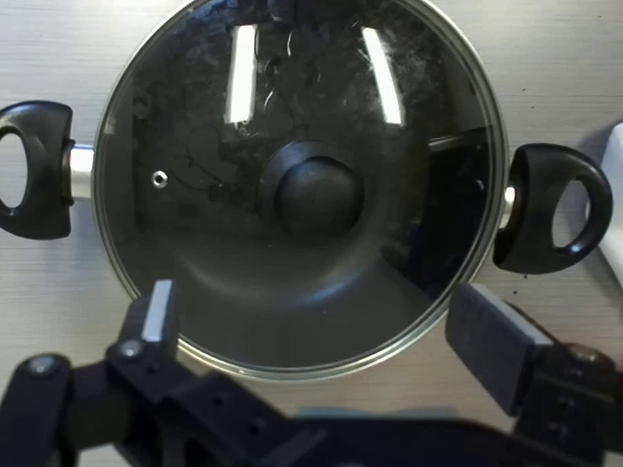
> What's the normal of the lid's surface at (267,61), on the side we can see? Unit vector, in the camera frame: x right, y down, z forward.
[0.13, 0.24, -0.96]
